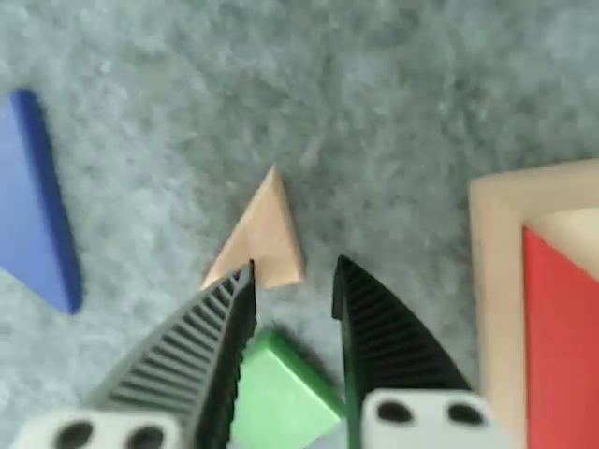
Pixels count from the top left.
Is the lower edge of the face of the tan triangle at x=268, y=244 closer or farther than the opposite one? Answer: farther
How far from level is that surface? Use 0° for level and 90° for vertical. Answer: 5°
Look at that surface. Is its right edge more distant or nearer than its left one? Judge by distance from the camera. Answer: nearer
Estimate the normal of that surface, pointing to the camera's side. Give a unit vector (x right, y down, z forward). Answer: x=-0.18, y=0.27, z=-0.95
